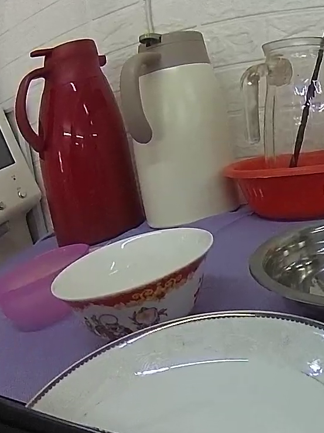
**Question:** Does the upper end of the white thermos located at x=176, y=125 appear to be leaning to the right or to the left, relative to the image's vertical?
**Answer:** left

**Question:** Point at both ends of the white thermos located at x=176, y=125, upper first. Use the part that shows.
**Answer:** x=164, y=28 and x=192, y=222

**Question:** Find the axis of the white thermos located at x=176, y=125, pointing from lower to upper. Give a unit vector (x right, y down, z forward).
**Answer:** [-0.23, -0.96, -0.17]

